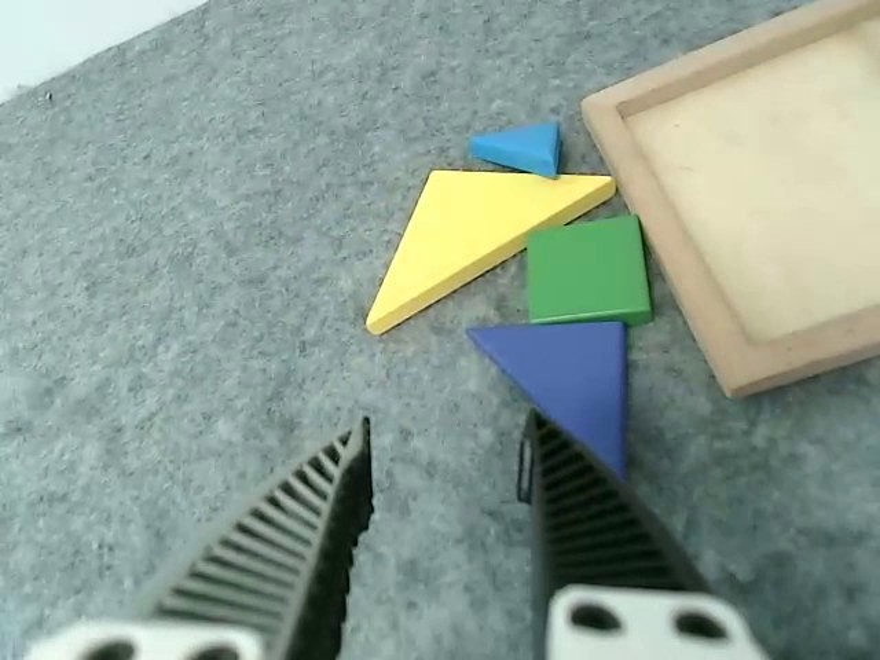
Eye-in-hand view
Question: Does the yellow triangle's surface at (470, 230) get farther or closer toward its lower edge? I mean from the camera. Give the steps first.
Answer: Normal (right, down, forward): x=-0.31, y=-0.49, z=-0.81
Result: closer

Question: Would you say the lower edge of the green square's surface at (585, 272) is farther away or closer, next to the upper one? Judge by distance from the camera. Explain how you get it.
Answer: Normal (right, down, forward): x=-0.32, y=-0.47, z=-0.82
Result: closer

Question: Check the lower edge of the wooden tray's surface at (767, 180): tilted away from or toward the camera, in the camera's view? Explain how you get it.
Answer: Normal (right, down, forward): x=-0.32, y=-0.43, z=-0.84
Result: toward

